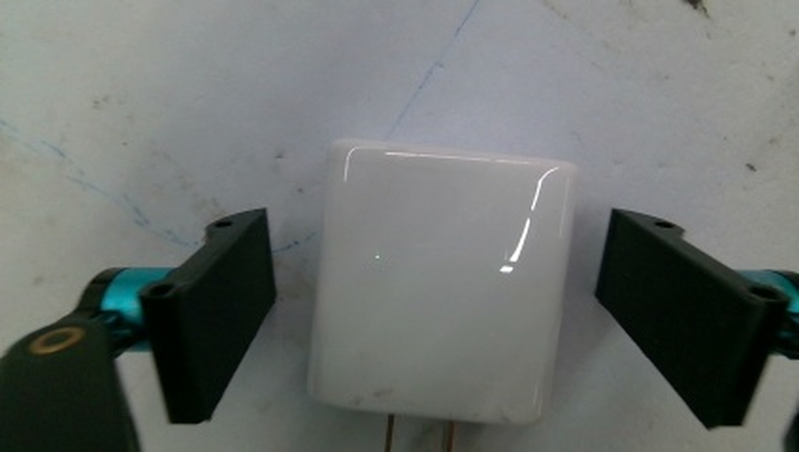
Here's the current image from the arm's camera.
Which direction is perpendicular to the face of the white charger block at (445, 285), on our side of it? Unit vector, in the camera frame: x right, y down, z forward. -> [-0.04, 0.05, -1.00]
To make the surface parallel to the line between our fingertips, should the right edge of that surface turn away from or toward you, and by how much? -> turn it away from me by 2 degrees
